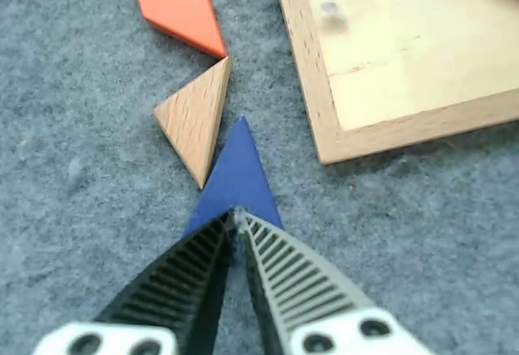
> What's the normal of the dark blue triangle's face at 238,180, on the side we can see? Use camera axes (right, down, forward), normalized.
[-0.11, -0.05, -0.99]
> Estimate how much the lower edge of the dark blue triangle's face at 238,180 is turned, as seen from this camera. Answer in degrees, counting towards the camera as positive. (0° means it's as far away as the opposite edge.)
2
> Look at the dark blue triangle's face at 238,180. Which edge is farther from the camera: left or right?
Left.
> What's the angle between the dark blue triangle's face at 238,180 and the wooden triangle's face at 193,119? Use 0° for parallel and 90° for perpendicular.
2 degrees.
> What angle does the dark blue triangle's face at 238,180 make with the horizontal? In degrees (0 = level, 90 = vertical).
2 degrees.
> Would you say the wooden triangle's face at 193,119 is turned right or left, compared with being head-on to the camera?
Left.
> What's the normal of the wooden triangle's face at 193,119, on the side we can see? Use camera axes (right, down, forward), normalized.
[-0.11, -0.02, -0.99]
